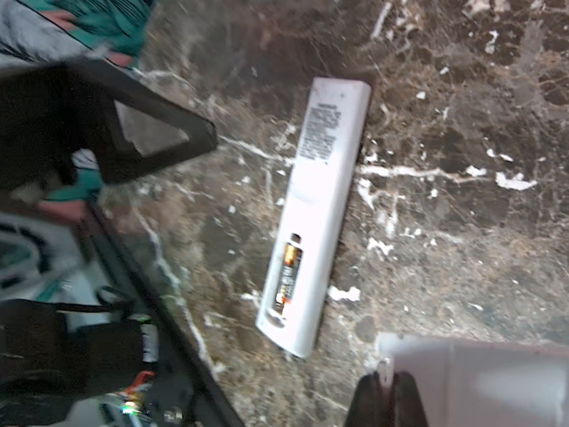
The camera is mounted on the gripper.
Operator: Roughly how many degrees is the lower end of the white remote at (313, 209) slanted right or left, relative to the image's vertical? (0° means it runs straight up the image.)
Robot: 12° left
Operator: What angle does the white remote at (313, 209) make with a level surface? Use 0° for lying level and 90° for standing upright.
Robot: 0°
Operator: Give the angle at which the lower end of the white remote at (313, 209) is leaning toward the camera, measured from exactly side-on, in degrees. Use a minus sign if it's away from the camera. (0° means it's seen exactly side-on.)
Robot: -8
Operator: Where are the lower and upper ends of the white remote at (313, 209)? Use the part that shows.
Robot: (281, 355) and (342, 75)
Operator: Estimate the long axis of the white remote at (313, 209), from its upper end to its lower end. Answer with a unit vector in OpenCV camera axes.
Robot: (-0.21, 0.97, 0.14)
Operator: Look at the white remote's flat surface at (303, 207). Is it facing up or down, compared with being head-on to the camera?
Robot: up
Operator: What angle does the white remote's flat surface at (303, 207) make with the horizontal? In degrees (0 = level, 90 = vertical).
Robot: 1°
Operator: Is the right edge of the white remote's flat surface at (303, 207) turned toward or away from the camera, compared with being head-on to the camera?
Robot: toward
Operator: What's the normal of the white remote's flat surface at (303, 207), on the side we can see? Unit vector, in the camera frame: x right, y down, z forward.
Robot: (-0.78, -0.08, -0.62)
